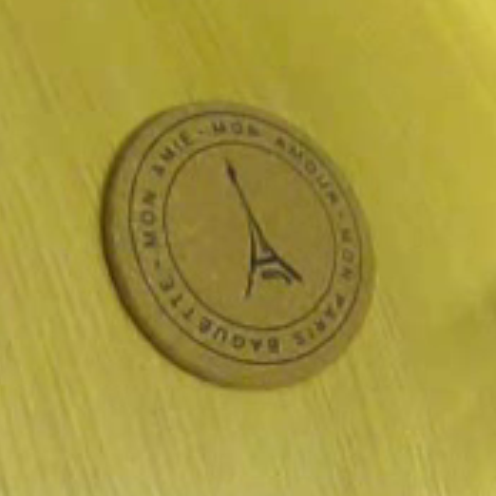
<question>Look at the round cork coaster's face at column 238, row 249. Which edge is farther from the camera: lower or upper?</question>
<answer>the upper edge</answer>
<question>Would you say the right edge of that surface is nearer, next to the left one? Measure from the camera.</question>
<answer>no</answer>
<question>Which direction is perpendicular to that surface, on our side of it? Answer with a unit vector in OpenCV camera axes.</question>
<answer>(0.57, -0.29, -0.77)</answer>
